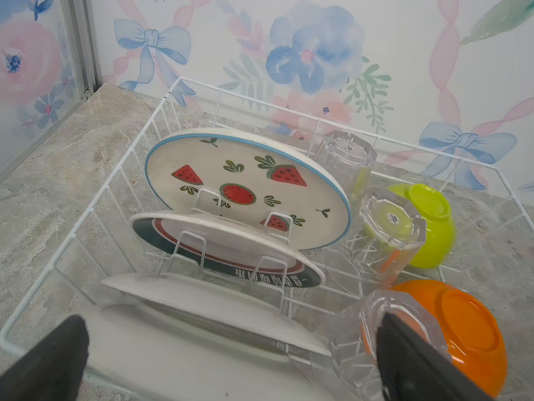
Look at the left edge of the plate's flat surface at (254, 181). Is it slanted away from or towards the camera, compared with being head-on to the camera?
away from the camera
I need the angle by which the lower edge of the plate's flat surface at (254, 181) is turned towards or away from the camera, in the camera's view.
away from the camera by 49 degrees
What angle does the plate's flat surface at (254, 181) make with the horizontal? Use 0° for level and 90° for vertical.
86 degrees
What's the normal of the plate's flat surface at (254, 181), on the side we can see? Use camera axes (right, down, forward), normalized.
(-0.16, 0.78, -0.60)
